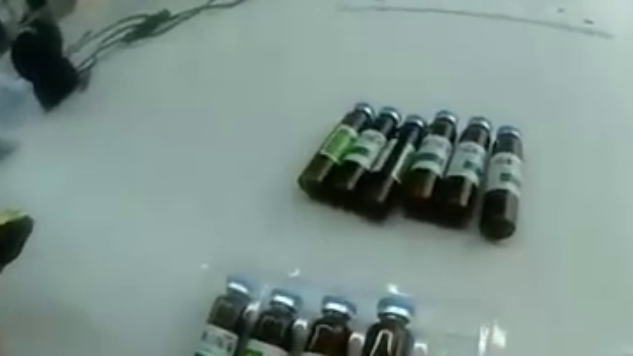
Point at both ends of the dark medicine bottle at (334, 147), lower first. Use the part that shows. (303, 191) and (367, 104)
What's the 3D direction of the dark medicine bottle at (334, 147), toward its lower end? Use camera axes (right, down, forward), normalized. [-0.51, 0.73, -0.44]
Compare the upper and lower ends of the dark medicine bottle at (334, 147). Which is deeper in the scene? upper
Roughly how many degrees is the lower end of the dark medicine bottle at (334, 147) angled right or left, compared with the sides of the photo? left by 36 deg
